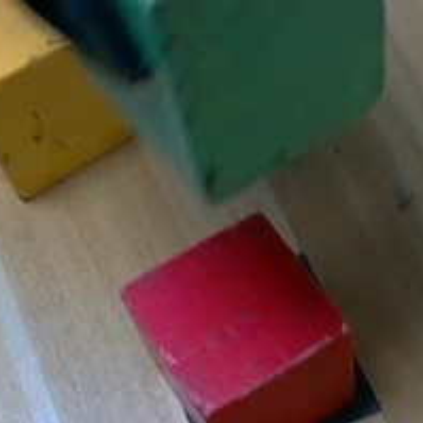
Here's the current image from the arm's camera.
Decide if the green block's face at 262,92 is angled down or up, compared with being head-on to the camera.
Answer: down
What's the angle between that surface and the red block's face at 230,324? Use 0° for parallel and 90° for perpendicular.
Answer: 79 deg
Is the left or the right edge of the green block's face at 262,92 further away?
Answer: right
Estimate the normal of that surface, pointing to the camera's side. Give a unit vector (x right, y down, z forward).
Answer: [0.51, 0.45, -0.73]
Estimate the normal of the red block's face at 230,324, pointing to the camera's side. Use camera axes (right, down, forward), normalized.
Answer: [-0.16, -0.64, -0.75]
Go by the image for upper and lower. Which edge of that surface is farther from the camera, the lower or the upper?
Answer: upper
